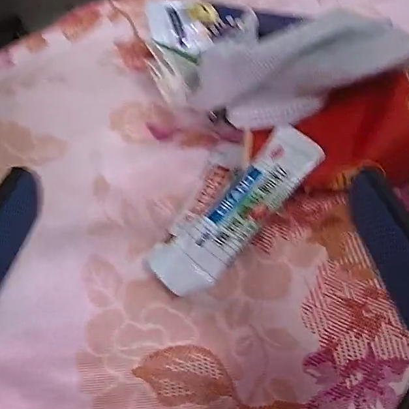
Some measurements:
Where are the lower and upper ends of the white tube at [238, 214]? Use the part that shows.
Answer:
[164, 287] and [308, 136]
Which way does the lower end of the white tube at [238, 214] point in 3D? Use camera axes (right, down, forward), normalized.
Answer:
(-0.69, 0.71, -0.10)
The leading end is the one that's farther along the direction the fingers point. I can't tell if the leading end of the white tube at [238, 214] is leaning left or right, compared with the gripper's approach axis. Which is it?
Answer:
Right
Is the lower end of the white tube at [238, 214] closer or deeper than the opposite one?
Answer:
Closer
